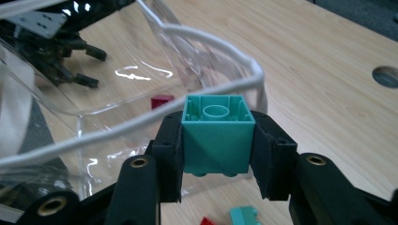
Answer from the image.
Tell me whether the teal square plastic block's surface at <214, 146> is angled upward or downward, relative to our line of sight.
Down
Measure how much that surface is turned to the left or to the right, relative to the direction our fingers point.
1° left
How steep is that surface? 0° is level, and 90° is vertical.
48°
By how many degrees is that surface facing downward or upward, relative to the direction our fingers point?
0°
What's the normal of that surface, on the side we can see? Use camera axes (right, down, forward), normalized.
(-0.02, 0.30, -0.95)
